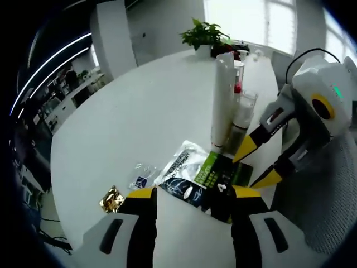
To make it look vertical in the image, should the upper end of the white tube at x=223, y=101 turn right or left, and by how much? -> turn it 5 deg left
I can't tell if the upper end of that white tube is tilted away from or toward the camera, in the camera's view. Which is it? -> toward
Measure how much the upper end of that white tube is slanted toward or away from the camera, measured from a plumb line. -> 1 deg away
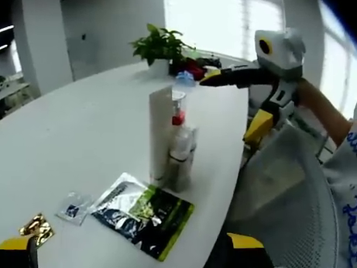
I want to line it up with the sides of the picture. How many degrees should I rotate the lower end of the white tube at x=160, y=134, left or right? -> turn it 3 deg right
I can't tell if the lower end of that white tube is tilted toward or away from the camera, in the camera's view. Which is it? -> away
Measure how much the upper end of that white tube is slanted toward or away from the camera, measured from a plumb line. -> 5 deg away
